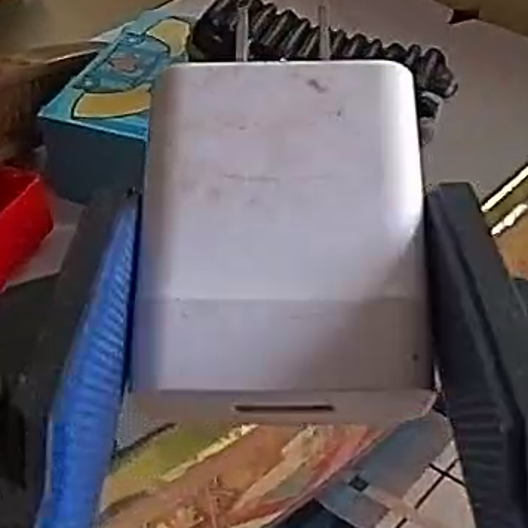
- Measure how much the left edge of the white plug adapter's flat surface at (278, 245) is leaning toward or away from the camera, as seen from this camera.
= toward by 1°
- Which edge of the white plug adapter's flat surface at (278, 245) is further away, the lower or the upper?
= upper
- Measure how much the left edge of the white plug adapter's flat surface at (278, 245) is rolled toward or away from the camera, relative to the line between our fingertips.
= 0°
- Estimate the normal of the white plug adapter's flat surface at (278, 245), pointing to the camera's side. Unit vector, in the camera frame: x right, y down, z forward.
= [0.00, -0.35, -0.94]
